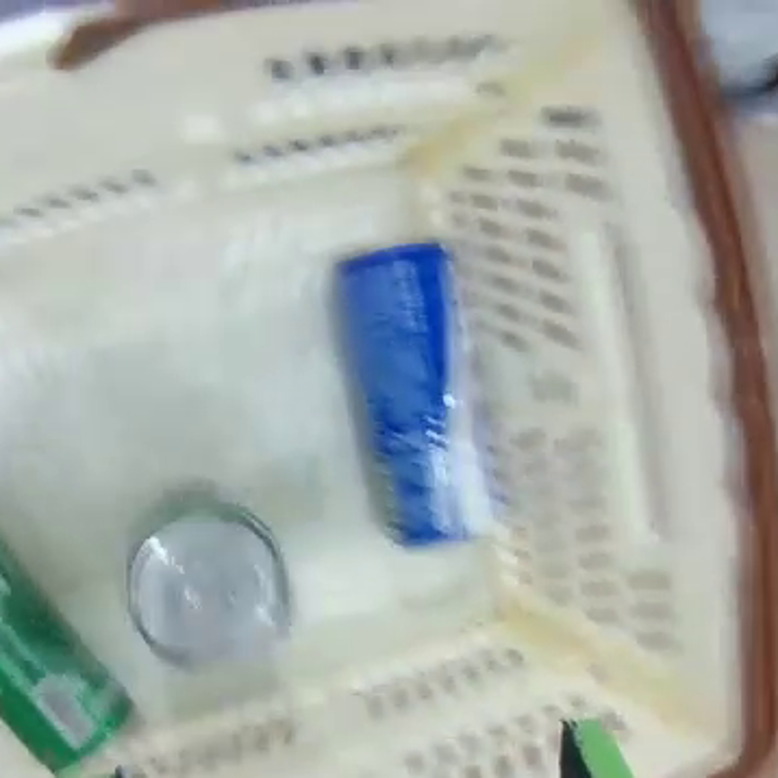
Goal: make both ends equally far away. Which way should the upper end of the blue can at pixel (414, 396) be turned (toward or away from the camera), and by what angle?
turn it away from the camera by 4 degrees
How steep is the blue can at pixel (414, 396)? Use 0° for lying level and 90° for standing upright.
0 degrees
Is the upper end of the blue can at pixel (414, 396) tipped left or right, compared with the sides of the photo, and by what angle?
left by 10 degrees
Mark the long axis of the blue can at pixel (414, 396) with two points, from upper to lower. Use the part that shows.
(386, 248) and (439, 544)
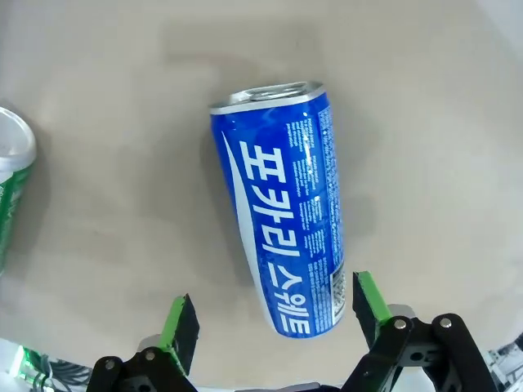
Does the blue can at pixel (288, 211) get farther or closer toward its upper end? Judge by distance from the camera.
closer
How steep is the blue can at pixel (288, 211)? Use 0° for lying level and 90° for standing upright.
1 degree
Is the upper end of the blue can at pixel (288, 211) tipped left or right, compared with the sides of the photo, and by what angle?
left by 12 degrees
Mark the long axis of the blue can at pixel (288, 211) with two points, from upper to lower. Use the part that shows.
(261, 86) and (312, 336)
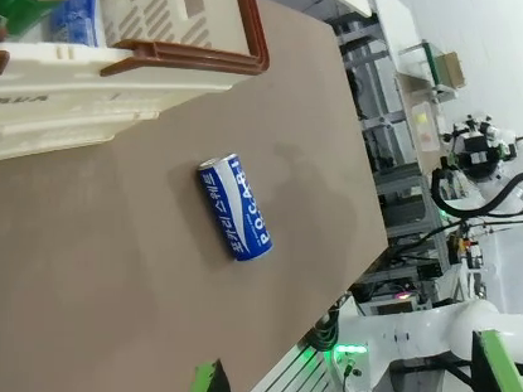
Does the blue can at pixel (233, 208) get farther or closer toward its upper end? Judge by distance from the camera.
closer
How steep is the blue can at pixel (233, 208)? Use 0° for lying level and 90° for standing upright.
4 degrees
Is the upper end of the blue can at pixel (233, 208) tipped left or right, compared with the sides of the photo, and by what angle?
left by 26 degrees
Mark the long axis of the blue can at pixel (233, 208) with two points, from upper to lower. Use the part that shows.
(209, 159) and (257, 256)
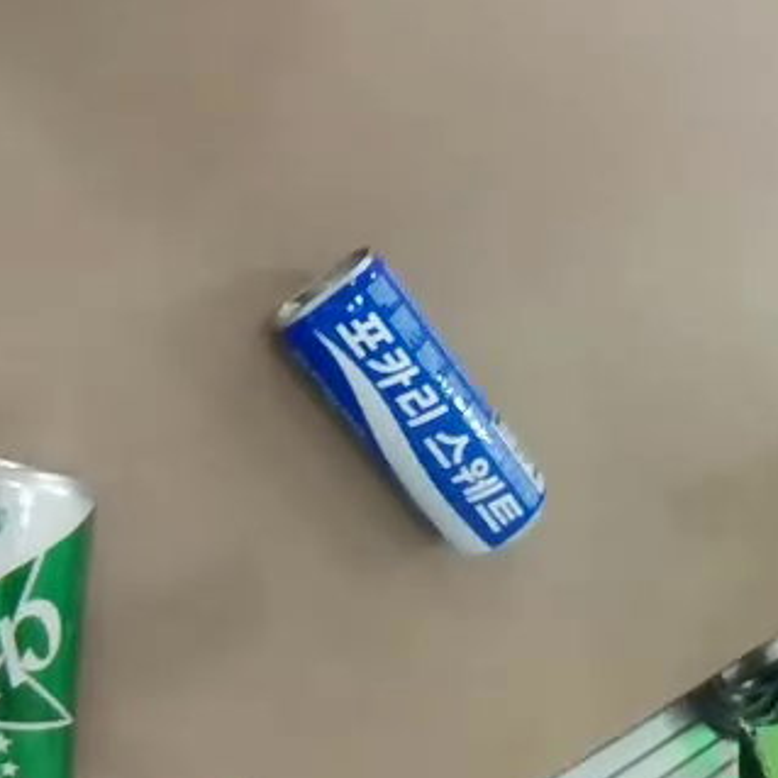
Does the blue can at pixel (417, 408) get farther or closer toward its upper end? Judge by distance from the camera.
closer
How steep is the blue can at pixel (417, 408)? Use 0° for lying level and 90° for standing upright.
0 degrees
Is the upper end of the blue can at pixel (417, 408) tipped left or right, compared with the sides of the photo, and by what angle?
left by 37 degrees
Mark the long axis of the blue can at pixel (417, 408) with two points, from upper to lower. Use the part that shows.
(318, 278) and (515, 538)
